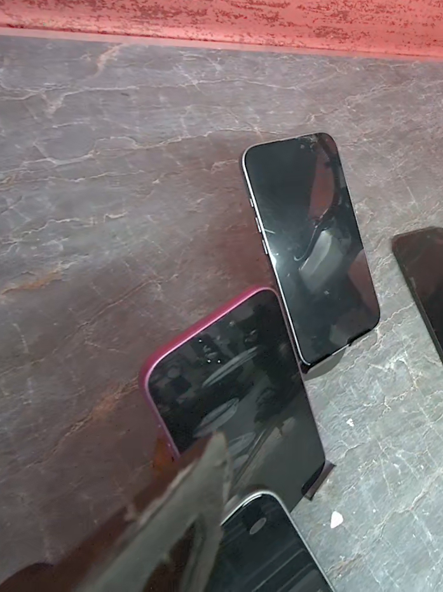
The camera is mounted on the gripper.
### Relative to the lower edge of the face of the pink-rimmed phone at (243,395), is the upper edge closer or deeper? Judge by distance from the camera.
closer

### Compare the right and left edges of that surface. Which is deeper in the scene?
right

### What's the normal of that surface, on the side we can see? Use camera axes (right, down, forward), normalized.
x=0.53, y=0.28, z=-0.80

